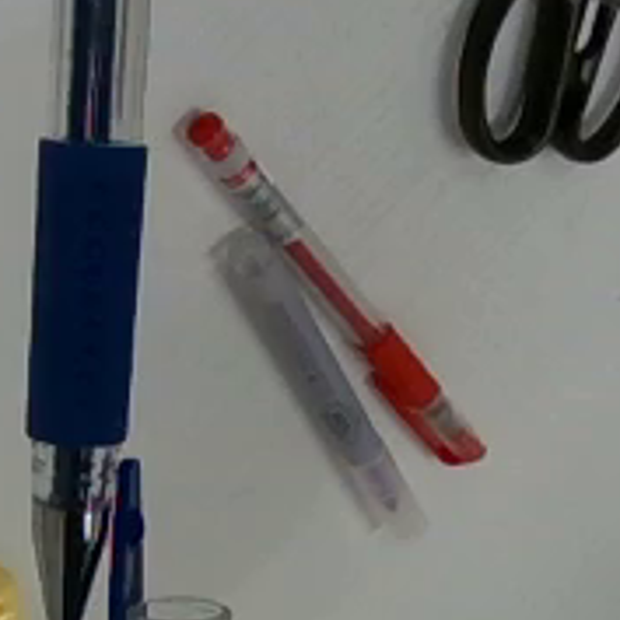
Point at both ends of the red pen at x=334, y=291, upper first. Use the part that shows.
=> x=193, y=114 and x=472, y=464
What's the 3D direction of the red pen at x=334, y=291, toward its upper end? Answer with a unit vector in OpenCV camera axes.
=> [-0.47, -0.56, -0.68]
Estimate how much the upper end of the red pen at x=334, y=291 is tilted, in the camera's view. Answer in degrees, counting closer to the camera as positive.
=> 44
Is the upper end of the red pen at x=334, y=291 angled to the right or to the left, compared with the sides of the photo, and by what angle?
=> To the left by 39 deg.
